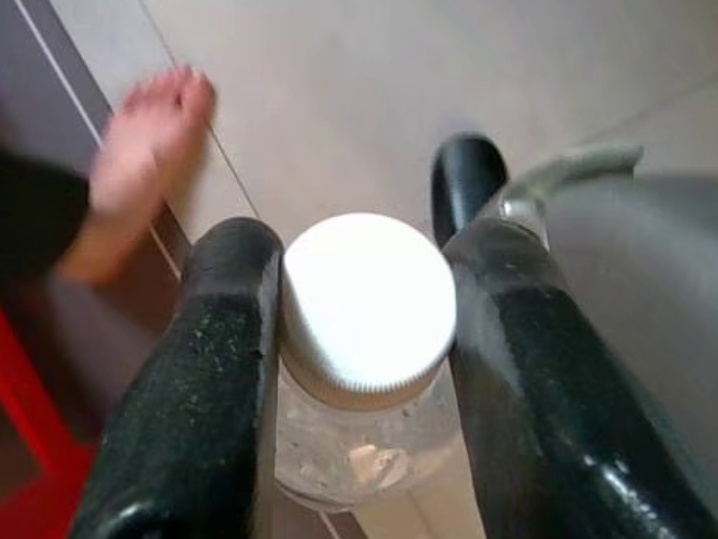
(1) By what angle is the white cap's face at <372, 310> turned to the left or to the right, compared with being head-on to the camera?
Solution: Right by 5 deg
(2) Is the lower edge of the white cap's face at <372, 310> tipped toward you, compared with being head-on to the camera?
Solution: Yep
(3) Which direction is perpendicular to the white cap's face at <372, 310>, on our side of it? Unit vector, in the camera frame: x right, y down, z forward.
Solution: x=0.06, y=-0.45, z=-0.89
